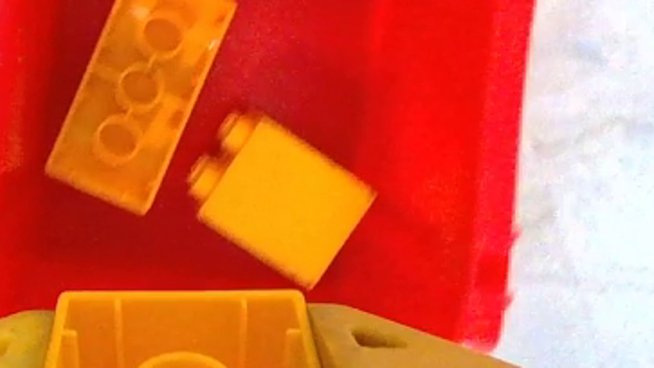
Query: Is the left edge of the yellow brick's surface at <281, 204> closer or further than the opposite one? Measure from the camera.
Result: closer
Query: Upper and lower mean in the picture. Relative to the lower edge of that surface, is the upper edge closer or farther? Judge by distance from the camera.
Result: closer
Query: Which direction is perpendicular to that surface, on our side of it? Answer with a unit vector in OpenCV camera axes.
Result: x=0.23, y=0.19, z=-0.95
